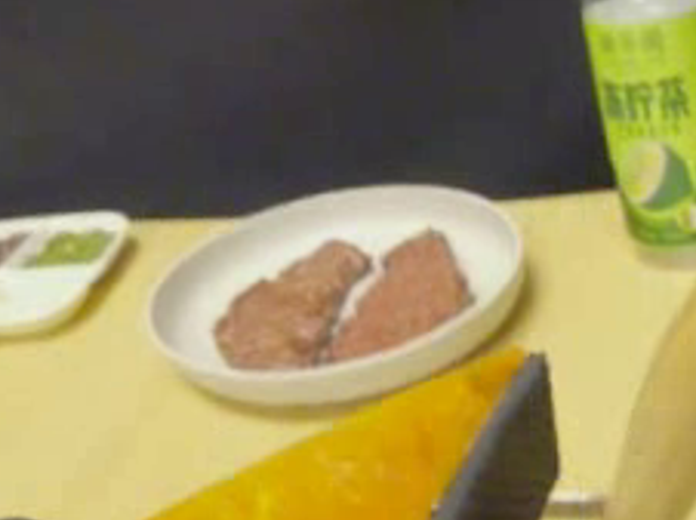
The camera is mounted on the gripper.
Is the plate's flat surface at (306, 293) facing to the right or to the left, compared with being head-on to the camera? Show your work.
Normal (right, down, forward): (-0.29, -0.84, -0.45)
Result: Left
